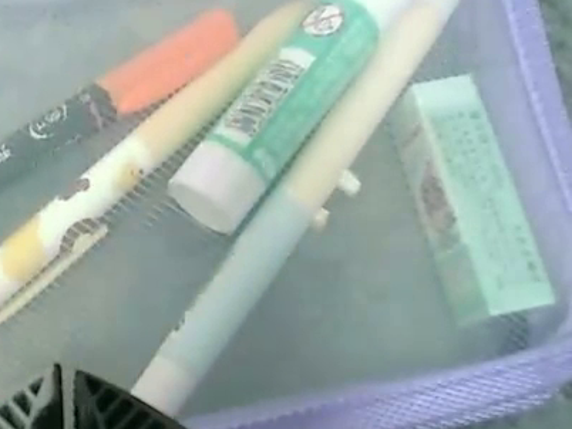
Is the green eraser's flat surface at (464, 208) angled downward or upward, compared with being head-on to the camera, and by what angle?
upward by 20 degrees

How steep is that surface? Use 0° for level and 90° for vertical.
10 degrees

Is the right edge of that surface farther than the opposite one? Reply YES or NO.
YES

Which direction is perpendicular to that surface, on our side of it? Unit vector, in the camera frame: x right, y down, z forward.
[0.11, -0.32, -0.94]

